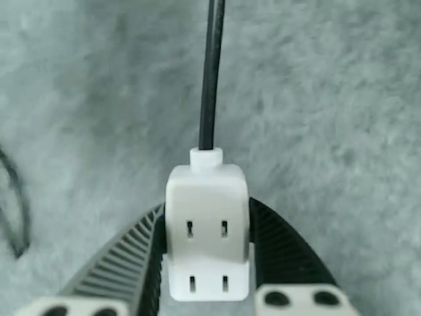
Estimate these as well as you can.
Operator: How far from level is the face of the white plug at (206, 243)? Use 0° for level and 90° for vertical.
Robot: 7 degrees
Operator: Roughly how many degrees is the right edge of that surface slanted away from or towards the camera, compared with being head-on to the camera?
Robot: 2 degrees towards
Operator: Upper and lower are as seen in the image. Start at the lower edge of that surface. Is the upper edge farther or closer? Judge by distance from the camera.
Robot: Closer
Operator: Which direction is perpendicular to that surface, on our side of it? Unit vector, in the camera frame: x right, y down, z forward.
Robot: [-0.01, 0.18, -0.98]
